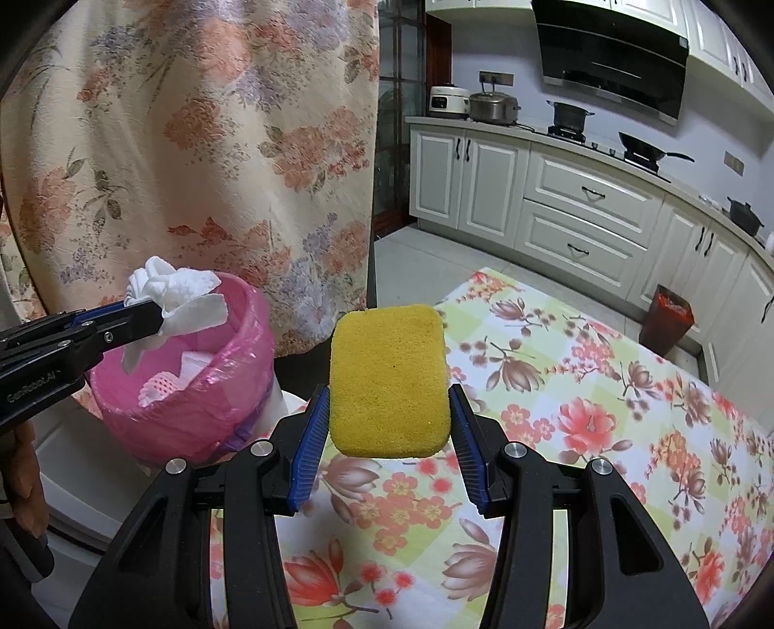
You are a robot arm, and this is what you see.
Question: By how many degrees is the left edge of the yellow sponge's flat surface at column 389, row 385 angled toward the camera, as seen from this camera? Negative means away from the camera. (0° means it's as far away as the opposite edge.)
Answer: -8

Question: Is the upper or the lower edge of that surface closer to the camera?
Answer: Lower

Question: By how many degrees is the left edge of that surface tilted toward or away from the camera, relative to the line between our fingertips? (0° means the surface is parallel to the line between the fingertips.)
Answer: Away by 8 deg

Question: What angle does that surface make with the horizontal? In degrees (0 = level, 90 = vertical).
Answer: 17 deg

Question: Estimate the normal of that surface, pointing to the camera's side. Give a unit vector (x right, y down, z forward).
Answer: x=-0.13, y=-0.57, z=-0.81

